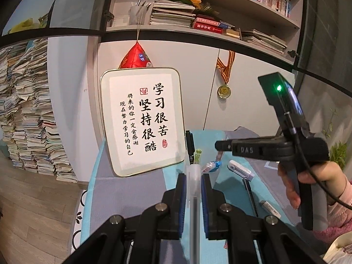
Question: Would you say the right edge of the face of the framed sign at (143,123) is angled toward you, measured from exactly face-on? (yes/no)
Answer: no

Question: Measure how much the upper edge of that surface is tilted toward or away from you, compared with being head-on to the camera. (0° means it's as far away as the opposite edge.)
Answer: 2 degrees toward

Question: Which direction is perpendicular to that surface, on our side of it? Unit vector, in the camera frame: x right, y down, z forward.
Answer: x=0.43, y=0.09, z=-0.90

